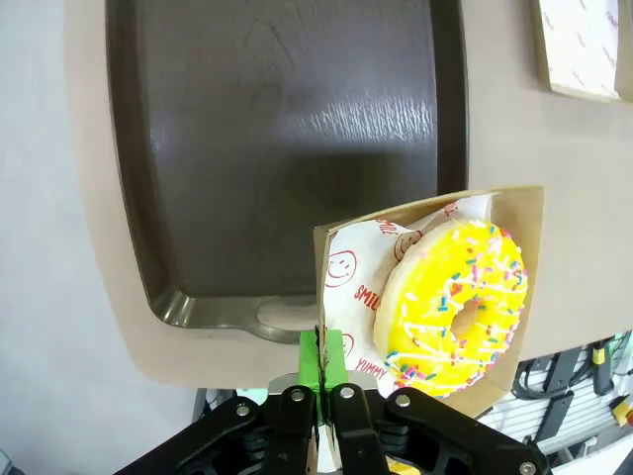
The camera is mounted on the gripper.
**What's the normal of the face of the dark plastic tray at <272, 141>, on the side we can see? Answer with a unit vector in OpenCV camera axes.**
x=-0.01, y=0.35, z=-0.94

